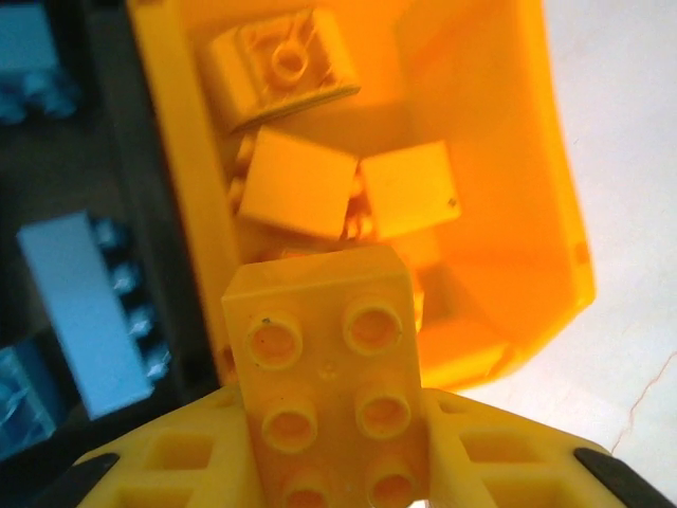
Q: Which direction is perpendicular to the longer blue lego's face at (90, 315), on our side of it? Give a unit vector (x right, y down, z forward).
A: x=0.29, y=0.01, z=-0.96
